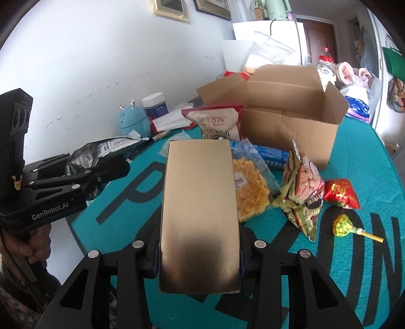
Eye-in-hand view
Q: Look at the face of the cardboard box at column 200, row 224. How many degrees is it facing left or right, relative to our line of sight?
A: 0 degrees
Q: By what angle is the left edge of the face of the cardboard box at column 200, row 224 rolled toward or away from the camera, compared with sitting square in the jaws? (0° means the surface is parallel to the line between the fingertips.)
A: Away by 1 degree
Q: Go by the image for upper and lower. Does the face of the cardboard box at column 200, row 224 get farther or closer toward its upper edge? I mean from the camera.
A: Farther
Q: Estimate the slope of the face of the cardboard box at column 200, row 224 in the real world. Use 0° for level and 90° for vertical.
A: 25 degrees
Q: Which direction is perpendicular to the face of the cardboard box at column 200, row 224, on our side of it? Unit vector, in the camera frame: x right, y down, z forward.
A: [0.01, -0.50, -0.87]
